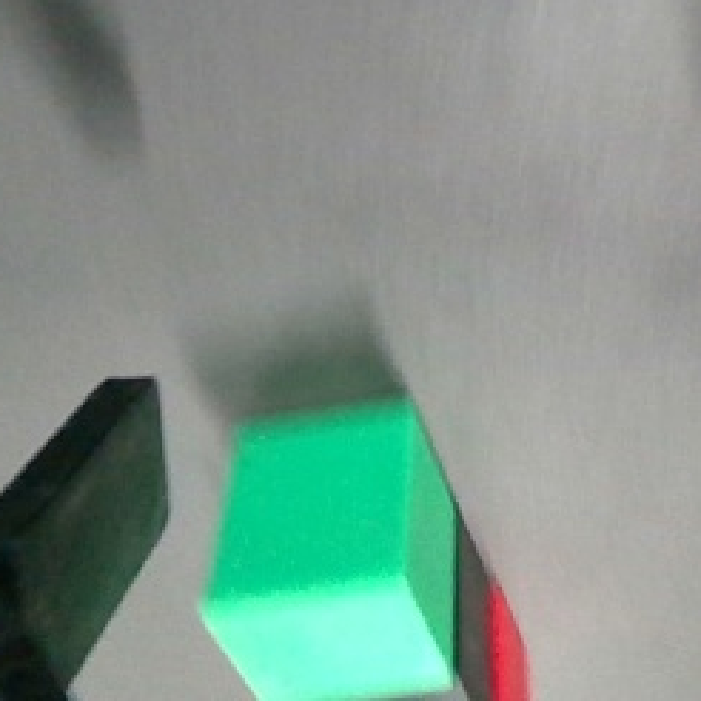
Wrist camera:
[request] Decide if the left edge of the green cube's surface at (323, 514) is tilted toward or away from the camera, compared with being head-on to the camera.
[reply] Away from the camera
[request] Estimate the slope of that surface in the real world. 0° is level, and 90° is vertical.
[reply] 77°
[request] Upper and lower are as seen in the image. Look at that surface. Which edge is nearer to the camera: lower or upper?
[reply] The lower edge
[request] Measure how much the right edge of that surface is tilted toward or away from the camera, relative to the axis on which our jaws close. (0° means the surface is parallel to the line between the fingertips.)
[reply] 6° toward the camera
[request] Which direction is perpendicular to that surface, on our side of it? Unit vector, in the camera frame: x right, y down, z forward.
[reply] [-0.21, -0.79, -0.58]
